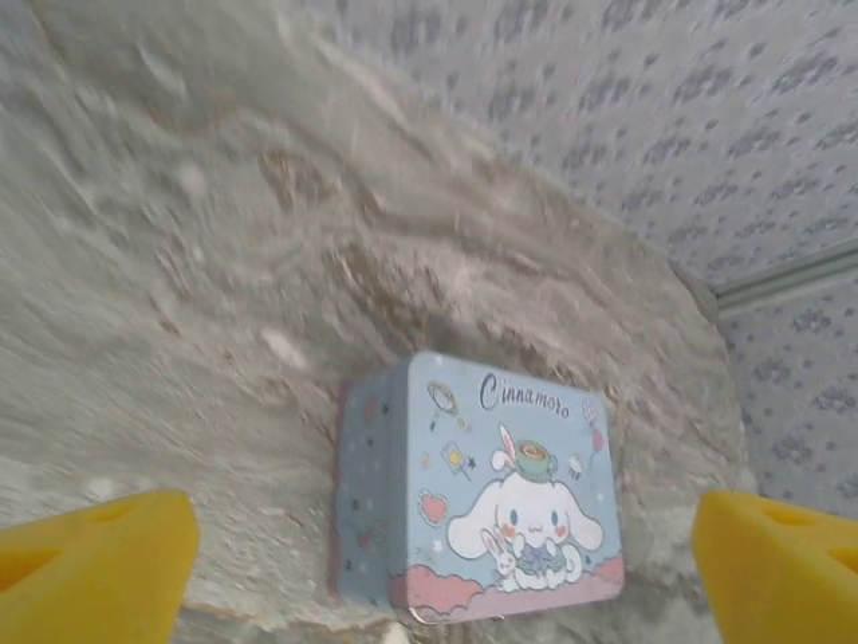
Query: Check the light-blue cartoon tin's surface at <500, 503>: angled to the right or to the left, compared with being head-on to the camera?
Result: right
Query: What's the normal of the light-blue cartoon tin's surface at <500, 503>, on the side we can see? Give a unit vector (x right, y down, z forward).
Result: x=0.63, y=-0.29, z=-0.72
